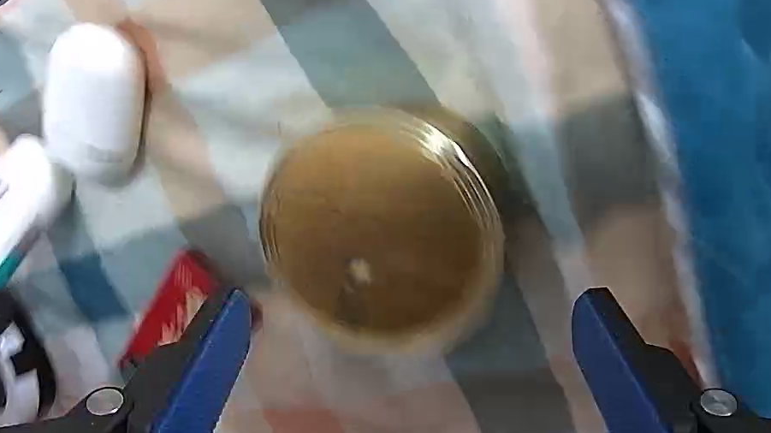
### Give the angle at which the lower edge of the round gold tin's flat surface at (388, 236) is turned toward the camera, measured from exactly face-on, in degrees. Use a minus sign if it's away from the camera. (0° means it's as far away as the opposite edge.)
-21

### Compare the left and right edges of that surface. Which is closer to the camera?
right

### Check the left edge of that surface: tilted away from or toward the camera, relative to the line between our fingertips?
away

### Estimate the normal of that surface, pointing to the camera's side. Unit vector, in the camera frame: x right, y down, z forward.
x=-0.28, y=0.31, z=-0.91

